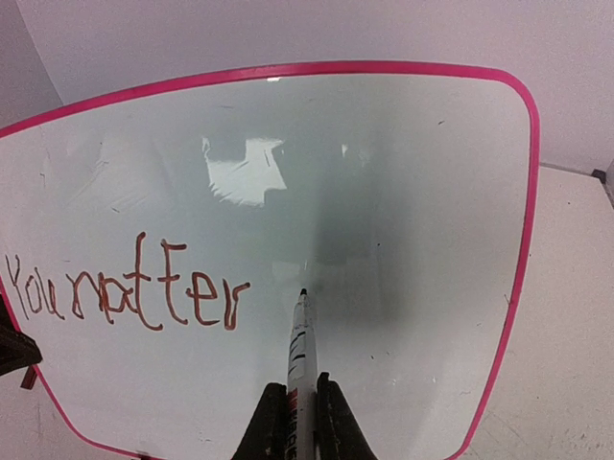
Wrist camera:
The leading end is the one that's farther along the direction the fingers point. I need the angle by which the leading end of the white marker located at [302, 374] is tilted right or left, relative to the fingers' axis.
1 degree right.
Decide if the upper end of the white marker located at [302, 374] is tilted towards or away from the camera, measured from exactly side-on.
Away.
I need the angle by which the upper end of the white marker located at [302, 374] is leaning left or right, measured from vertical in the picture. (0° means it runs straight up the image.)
1 degree right.
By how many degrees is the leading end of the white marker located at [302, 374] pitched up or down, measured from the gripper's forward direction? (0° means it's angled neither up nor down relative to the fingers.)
18 degrees down.
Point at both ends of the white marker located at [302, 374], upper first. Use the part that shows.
[303, 288] and [301, 459]
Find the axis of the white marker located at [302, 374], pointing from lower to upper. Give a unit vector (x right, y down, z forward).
(-0.01, -0.15, 0.99)
